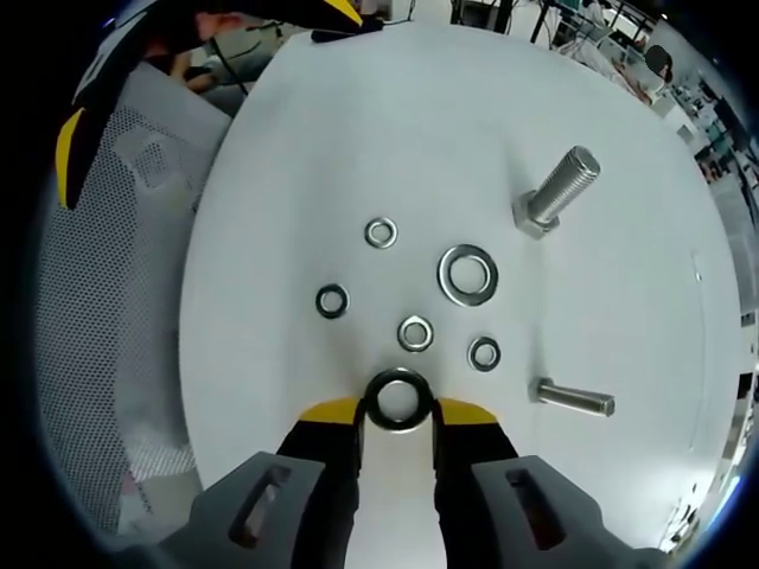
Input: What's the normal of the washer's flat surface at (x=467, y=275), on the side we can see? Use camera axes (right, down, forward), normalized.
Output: x=-0.05, y=-0.24, z=-0.97
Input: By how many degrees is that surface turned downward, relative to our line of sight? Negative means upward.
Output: -16
